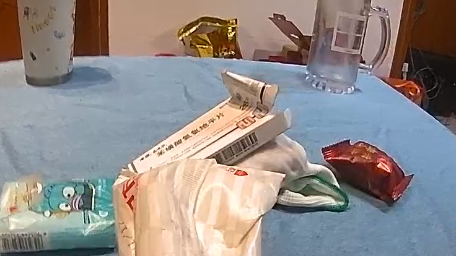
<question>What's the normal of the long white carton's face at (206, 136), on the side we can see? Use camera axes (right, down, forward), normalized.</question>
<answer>[-0.36, -0.77, -0.52]</answer>
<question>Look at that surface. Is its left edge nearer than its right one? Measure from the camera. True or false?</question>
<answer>False</answer>
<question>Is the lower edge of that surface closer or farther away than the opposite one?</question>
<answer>Closer</answer>
